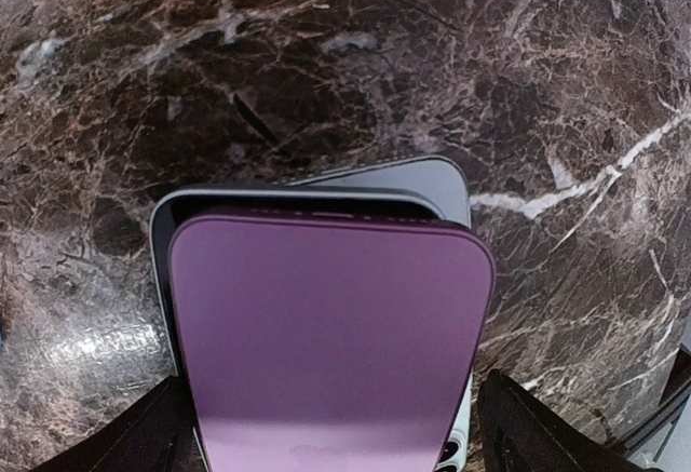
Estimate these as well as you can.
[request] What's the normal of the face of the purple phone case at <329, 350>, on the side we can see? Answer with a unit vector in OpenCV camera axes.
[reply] (0.13, 0.32, -0.94)
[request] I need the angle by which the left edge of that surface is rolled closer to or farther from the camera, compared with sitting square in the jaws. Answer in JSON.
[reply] {"direction": "closer", "degrees": 6}
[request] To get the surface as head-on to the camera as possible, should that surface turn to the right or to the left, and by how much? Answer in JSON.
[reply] {"turn": "left", "degrees": 6}
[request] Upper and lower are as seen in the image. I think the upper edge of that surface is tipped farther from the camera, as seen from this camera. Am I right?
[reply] Nope.
